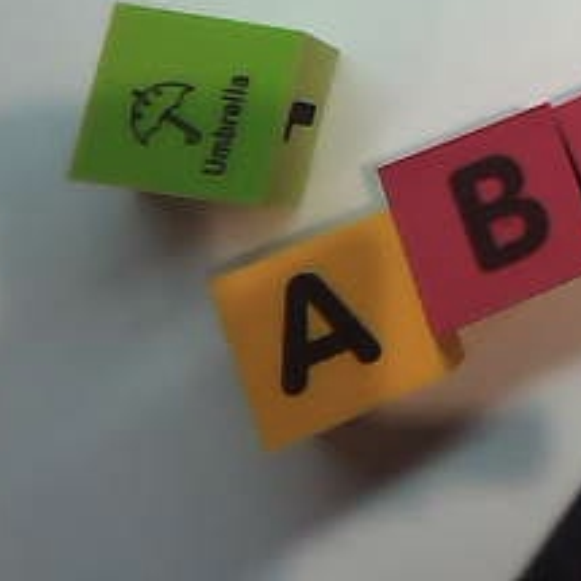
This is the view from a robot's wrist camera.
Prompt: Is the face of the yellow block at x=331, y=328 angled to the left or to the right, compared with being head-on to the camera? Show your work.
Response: Normal (right, down, forward): (-0.23, 0.05, -0.97)
Result: left

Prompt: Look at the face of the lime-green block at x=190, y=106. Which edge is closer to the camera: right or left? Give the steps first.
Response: Normal (right, down, forward): (-0.22, 0.06, -0.97)
Result: right

